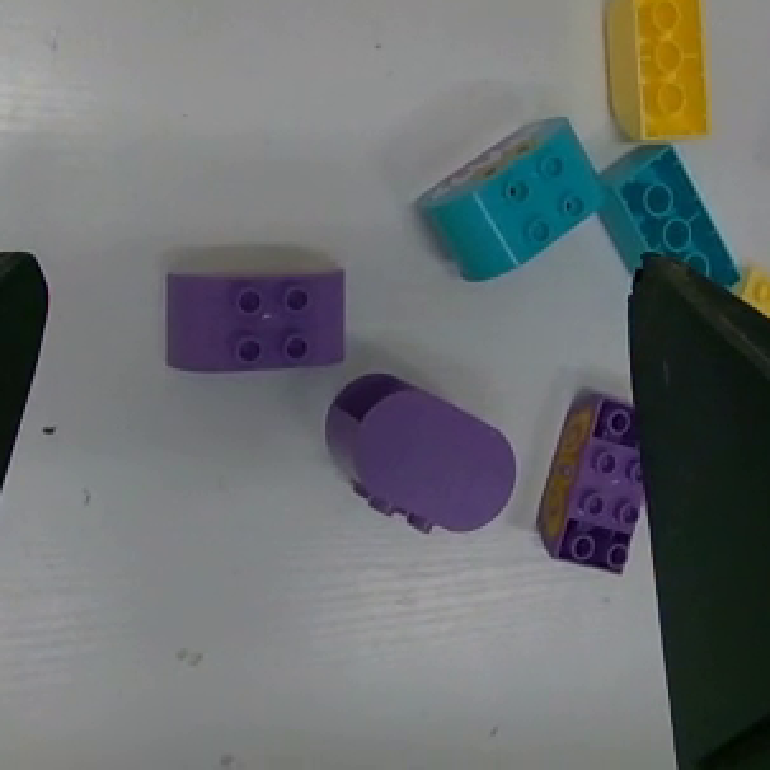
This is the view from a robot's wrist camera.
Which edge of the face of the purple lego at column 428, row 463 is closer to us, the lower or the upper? Upper
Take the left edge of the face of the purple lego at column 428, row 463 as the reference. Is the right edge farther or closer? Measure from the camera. Farther
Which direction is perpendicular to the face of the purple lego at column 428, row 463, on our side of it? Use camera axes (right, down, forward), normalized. (0.35, 0.21, -0.91)
